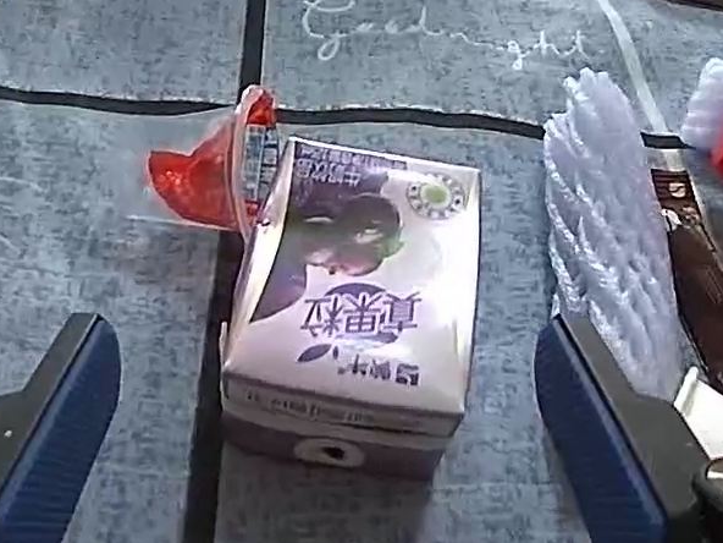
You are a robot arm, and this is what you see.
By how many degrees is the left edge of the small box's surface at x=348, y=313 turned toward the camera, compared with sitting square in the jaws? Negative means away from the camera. 4
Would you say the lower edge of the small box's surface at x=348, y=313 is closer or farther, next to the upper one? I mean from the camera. Closer
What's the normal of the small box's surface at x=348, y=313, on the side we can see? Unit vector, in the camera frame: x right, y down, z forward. (0.13, -0.63, -0.77)
